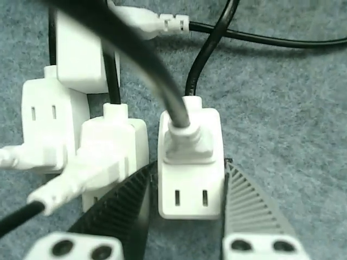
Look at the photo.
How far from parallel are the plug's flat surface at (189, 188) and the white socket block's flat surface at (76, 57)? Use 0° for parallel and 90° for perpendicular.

5 degrees.

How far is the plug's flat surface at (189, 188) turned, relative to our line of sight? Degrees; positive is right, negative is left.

0

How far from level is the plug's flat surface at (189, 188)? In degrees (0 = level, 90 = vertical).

9 degrees.

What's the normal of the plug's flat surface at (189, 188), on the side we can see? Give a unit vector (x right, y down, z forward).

[-0.07, -0.04, -1.00]

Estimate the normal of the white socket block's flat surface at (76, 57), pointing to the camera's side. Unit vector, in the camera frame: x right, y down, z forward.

[-0.12, 0.03, -0.99]

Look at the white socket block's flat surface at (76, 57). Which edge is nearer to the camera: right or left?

Right.

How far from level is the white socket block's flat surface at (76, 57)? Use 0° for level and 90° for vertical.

5 degrees.

